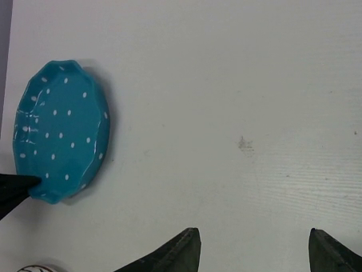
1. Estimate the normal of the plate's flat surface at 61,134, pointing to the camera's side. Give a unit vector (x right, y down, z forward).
x=-0.64, y=-0.18, z=-0.75
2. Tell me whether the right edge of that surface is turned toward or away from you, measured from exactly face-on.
Toward
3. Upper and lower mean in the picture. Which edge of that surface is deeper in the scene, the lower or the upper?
Upper
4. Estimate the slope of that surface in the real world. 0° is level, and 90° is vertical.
1°
